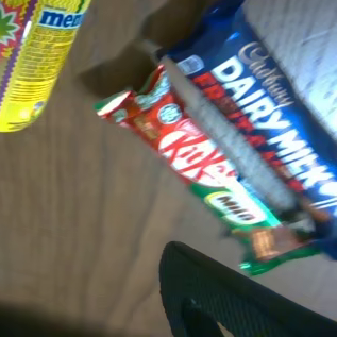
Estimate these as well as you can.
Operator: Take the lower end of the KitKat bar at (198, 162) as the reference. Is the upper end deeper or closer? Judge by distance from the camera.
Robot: Closer.
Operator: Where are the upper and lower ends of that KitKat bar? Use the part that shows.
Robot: (126, 79) and (290, 265)
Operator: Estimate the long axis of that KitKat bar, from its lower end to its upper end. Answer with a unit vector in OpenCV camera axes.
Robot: (-0.56, -0.69, -0.45)
